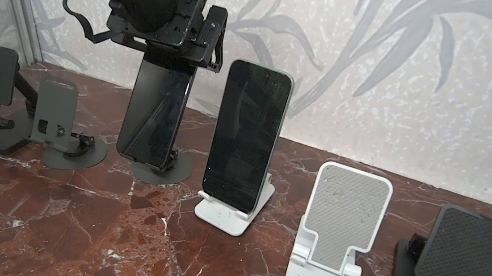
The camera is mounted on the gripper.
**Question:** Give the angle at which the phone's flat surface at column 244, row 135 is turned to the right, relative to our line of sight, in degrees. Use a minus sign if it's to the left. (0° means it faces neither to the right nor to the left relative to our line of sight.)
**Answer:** -23

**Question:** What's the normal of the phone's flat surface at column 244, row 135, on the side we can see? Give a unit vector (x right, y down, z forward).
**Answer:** x=-0.38, y=0.08, z=-0.92

